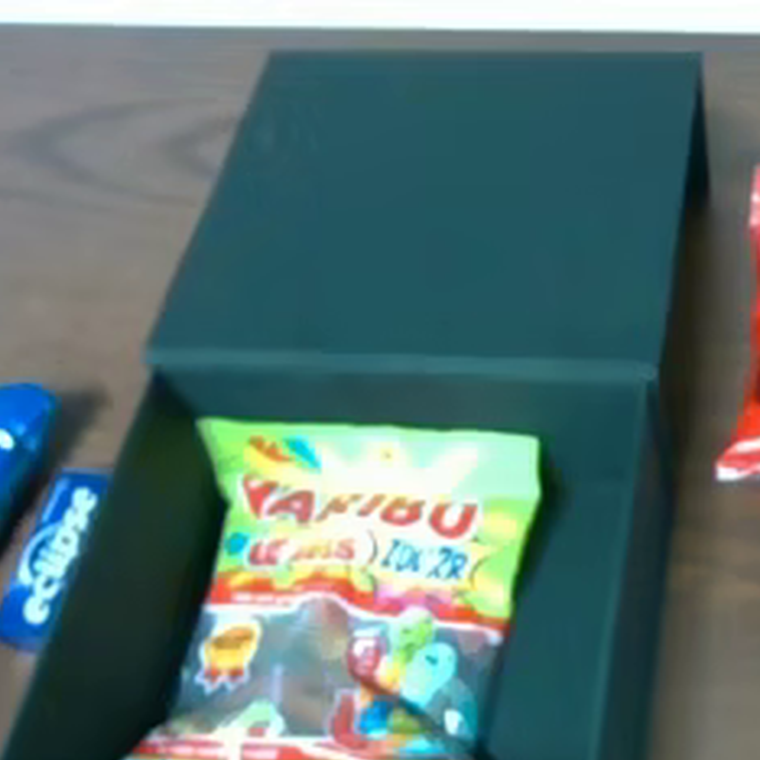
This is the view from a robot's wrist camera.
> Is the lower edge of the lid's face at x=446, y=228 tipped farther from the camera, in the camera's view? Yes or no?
No.
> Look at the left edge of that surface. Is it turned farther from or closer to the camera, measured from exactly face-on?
Farther.
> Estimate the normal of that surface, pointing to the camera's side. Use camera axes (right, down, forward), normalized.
(-0.31, -0.60, -0.74)
